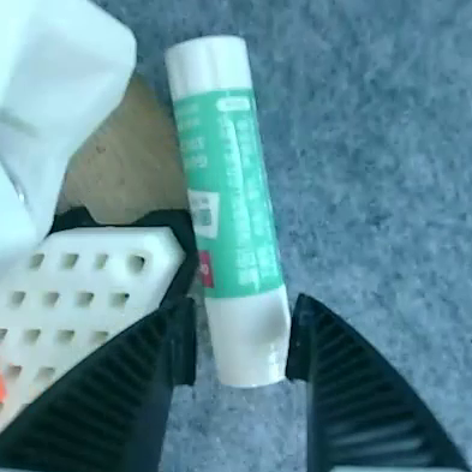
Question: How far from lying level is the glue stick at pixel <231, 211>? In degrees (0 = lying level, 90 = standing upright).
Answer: 0 degrees

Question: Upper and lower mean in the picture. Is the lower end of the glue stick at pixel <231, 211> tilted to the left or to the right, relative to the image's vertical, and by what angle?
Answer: right by 10 degrees

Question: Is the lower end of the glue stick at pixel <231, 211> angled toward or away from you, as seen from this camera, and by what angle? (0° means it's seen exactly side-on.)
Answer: away by 3 degrees

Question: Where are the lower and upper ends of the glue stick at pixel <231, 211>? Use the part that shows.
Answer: <261, 385> and <201, 37>

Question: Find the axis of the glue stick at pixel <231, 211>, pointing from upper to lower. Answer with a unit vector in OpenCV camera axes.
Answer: x=0.17, y=0.98, z=0.10

